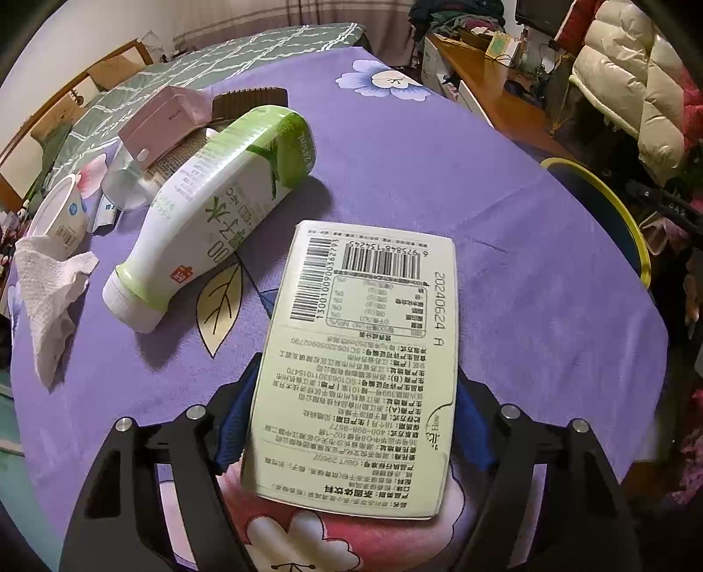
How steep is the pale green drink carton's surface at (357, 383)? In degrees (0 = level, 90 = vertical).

1 degree

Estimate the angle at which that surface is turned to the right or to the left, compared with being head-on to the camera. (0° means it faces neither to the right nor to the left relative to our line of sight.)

To the right by 1 degree

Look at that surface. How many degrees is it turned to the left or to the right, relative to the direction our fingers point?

To the left by 2 degrees

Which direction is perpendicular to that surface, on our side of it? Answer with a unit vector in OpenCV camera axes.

[0.00, -0.44, -0.90]

